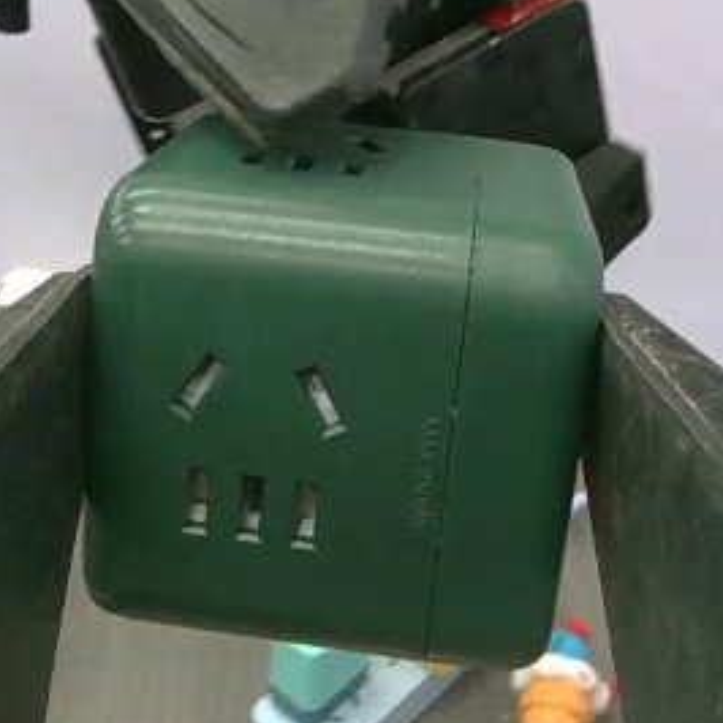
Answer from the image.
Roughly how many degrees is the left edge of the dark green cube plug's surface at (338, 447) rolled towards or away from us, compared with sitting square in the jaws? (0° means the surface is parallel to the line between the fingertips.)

away from us by 6 degrees

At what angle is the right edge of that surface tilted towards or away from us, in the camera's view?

towards us by 8 degrees

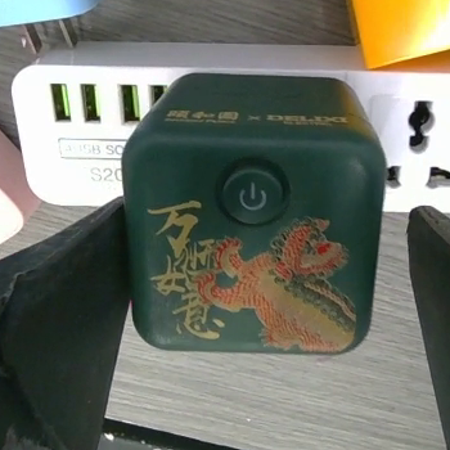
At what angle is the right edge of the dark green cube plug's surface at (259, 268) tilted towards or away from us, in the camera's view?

towards us by 2 degrees

